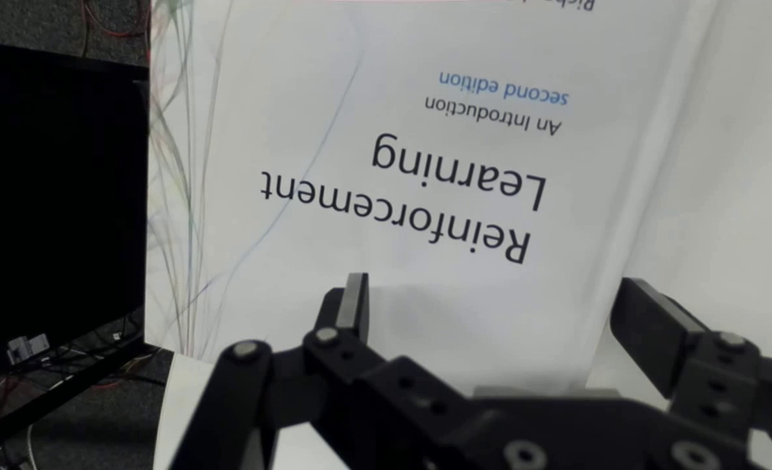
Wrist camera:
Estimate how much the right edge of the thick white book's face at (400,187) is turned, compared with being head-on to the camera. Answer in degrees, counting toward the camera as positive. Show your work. Normal (right, down, forward): (-0.29, 0.26, -0.92)
Result: 15
